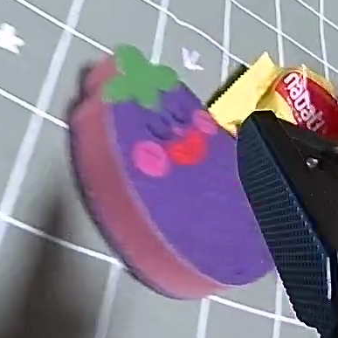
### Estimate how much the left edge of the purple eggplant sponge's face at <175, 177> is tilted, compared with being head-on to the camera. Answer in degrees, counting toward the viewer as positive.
38

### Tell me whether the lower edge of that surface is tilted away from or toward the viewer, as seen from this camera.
Toward.

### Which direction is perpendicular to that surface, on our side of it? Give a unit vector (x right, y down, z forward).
x=0.57, y=-0.37, z=-0.73

